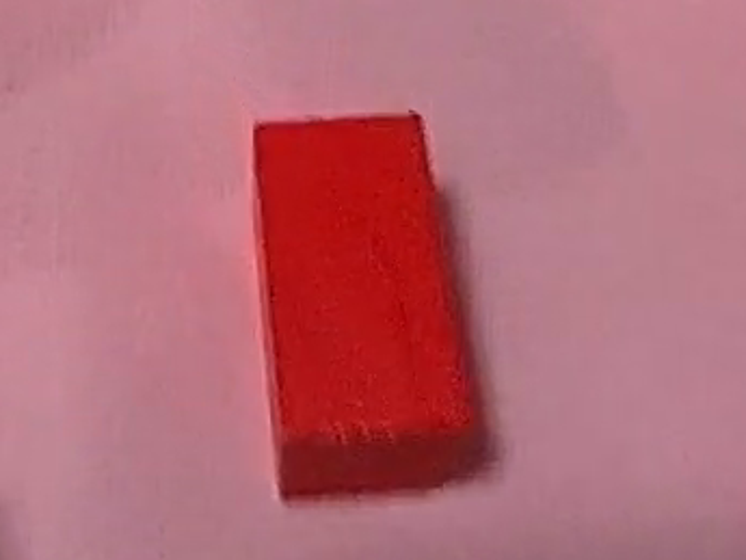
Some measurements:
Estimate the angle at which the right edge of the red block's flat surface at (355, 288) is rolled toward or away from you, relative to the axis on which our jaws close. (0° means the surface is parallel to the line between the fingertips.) 2° toward me
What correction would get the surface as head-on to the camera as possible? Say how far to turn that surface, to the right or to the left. 0°
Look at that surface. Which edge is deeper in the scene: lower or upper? The upper edge
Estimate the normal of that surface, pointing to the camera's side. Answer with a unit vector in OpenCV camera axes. x=0.02, y=-0.41, z=-0.91
